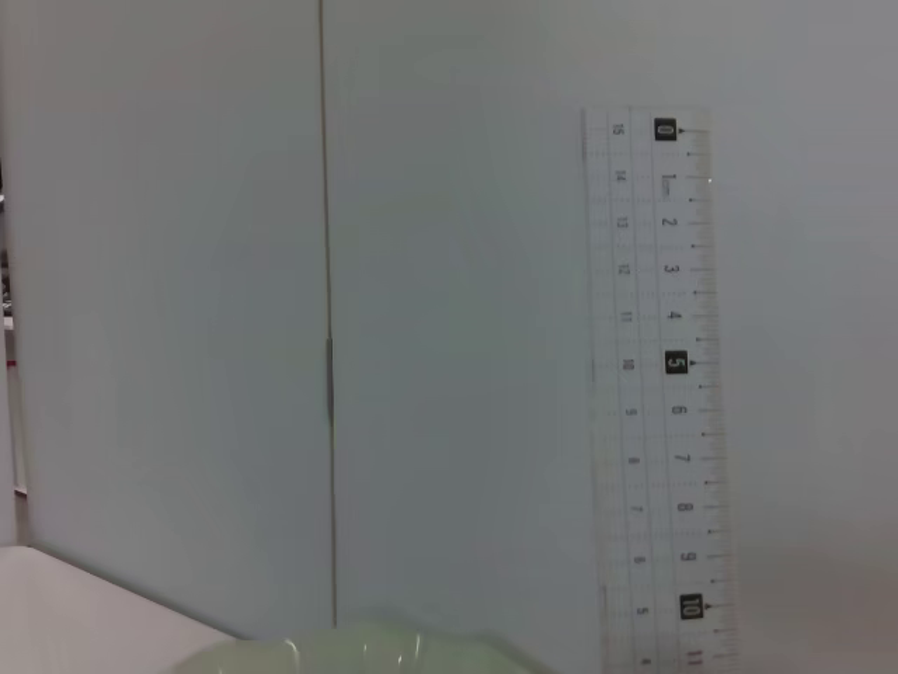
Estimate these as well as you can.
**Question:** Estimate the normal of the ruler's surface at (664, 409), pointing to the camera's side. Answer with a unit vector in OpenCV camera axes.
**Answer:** x=-0.61, y=0.09, z=-0.79

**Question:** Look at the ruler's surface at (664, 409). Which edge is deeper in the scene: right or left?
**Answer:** the left edge

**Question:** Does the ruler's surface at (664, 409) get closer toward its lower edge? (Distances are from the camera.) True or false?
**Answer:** false

